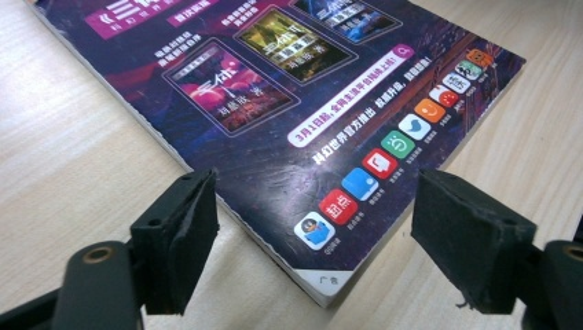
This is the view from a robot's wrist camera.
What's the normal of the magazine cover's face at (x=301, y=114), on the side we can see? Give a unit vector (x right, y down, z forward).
(0.04, -0.51, -0.86)
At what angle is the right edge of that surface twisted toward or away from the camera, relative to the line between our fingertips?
2° away
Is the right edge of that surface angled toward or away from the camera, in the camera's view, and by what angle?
5° away
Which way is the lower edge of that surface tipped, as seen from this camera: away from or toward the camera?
Toward
